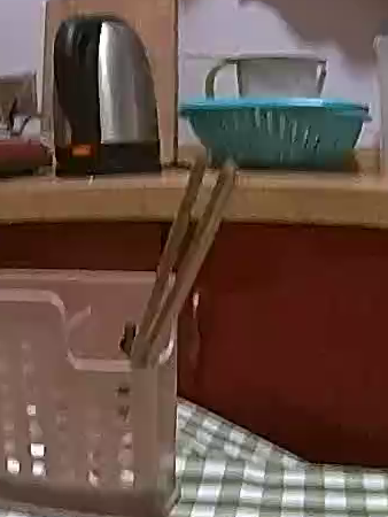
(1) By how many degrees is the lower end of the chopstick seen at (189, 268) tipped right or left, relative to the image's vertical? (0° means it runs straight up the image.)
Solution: Left by 24 deg
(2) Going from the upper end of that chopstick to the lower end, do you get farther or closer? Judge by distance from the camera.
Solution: Farther
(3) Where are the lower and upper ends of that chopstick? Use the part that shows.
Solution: (143, 371) and (235, 165)
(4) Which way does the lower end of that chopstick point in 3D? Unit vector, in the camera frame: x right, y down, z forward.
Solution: [-0.34, 0.76, 0.56]
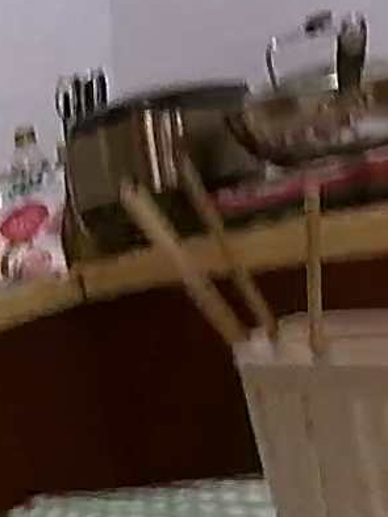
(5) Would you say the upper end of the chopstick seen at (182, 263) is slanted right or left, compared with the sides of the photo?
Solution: Left
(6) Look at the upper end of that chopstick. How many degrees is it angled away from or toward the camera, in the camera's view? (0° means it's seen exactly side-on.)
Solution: Toward the camera by 5 deg
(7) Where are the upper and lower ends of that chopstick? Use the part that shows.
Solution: (124, 185) and (242, 341)
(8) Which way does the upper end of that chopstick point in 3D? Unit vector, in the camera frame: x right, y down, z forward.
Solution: [-0.61, -0.78, -0.08]
